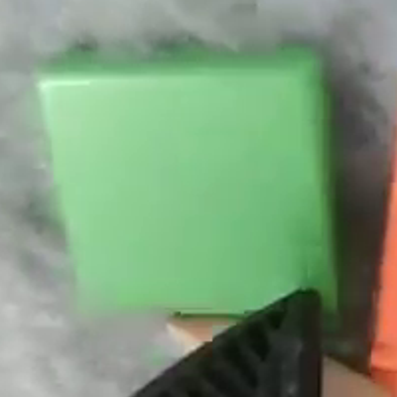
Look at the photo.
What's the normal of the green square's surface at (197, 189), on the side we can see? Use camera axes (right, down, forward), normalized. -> x=-0.23, y=0.50, z=-0.84
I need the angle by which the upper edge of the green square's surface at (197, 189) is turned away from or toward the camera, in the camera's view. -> toward by 30 degrees
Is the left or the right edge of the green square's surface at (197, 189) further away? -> left
